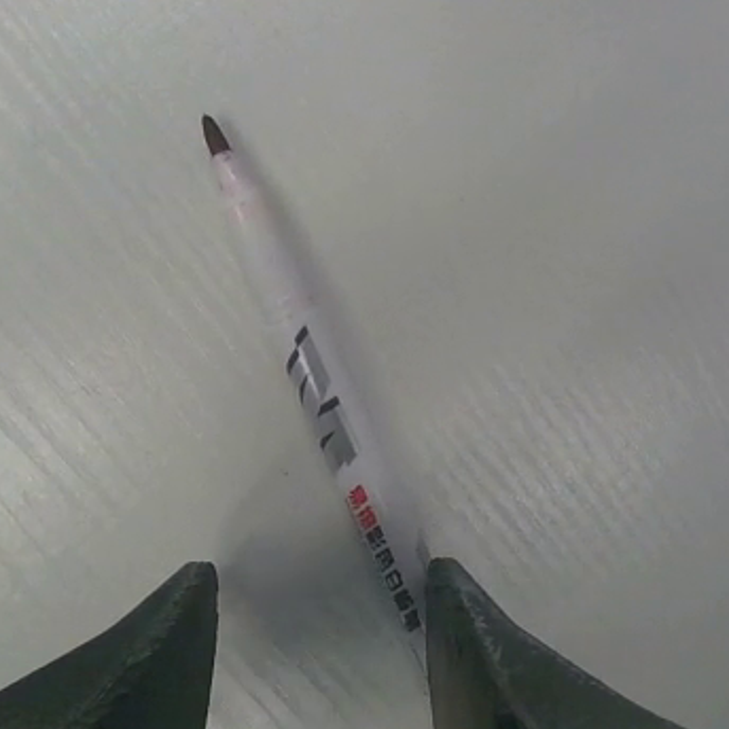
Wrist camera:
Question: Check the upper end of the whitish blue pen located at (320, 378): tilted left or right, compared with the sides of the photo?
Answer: Left.

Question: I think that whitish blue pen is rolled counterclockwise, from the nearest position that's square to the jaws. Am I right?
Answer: Yes.

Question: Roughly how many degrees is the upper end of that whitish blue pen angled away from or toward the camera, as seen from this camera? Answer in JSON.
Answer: {"direction": "toward", "degrees": 6}

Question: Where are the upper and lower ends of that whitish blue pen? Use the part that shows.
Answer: (206, 116) and (429, 627)

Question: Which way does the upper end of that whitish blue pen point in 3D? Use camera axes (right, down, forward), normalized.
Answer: (-0.39, -0.92, -0.10)

